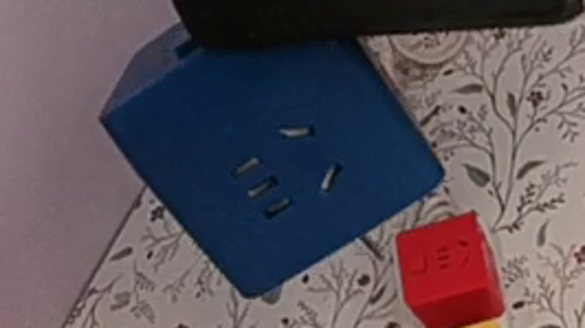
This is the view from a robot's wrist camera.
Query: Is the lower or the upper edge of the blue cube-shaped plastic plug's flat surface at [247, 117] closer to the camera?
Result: Upper
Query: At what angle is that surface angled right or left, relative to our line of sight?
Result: 7° left
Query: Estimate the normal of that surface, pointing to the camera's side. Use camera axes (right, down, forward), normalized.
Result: x=-0.05, y=0.45, z=-0.89
